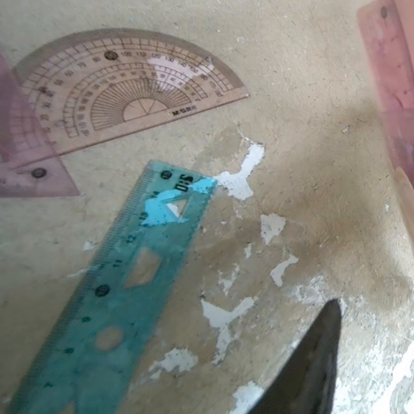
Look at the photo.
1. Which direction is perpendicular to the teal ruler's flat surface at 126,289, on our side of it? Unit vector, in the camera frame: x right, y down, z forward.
[-0.03, -0.22, -0.97]
